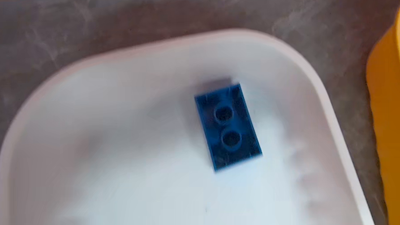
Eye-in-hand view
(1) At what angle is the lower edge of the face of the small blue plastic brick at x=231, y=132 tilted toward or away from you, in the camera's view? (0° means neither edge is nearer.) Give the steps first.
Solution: Normal (right, down, forward): [-0.11, -0.19, -0.98]
Result: 8° toward me
